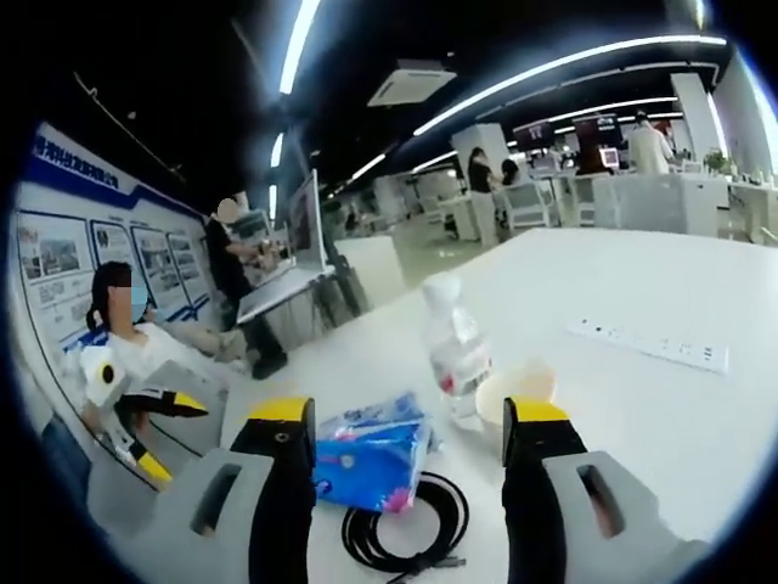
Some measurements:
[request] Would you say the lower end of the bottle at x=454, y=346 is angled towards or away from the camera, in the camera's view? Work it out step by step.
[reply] Ends: lower x=468, y=418; upper x=439, y=274
Axis, upper to lower (right, down, forward): [0.24, 0.96, 0.12]
Result: Away.
